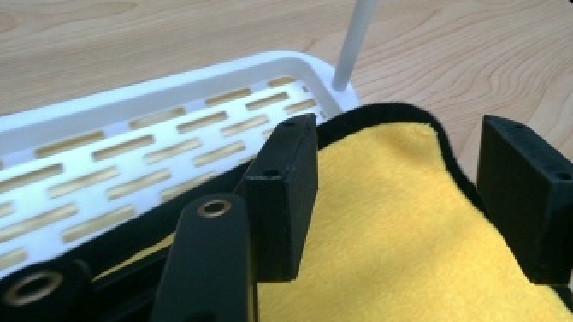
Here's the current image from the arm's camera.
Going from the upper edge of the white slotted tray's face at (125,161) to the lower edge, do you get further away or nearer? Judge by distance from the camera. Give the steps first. Normal (right, down, forward): [0.13, -0.44, -0.89]
Result: nearer
